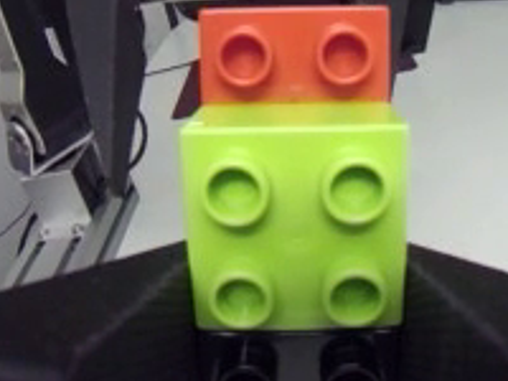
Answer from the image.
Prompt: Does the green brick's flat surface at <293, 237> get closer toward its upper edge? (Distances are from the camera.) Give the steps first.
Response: Normal (right, down, forward): [-0.05, 0.34, -0.94]
Result: yes

